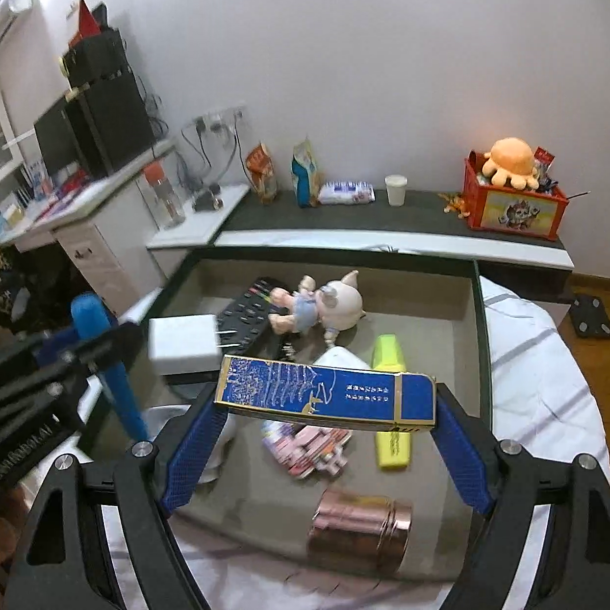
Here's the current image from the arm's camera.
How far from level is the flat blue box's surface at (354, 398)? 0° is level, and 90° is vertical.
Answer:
10°
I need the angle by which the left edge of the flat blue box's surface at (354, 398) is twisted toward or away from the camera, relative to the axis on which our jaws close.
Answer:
1° away from the camera
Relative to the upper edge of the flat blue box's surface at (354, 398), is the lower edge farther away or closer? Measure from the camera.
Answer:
closer
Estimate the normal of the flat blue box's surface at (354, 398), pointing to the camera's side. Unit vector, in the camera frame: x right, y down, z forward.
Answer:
x=-0.07, y=-0.56, z=-0.82
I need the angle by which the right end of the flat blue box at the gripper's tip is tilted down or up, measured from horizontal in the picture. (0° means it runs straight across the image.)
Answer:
6° down
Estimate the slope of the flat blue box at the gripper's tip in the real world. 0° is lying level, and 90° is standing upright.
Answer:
8°
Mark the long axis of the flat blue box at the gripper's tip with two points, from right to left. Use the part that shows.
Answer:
(438, 404) and (216, 381)
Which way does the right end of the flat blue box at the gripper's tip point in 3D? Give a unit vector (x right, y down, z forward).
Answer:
x=0.99, y=0.09, z=-0.14
